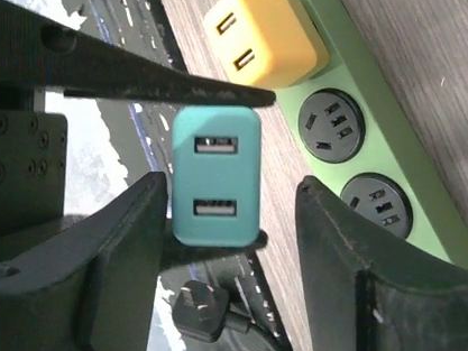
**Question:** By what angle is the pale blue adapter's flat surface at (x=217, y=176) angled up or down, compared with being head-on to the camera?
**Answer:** Down by 7 degrees.

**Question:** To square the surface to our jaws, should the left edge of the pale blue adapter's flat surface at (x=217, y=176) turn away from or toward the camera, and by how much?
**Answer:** Turn it toward the camera by 3 degrees.

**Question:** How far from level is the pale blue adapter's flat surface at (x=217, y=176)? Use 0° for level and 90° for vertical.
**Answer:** 41 degrees.

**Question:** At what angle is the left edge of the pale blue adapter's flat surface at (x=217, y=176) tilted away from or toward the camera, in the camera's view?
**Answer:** Away by 5 degrees.

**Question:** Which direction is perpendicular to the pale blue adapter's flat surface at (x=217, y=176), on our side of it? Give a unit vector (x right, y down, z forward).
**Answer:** x=-0.05, y=0.12, z=-0.99

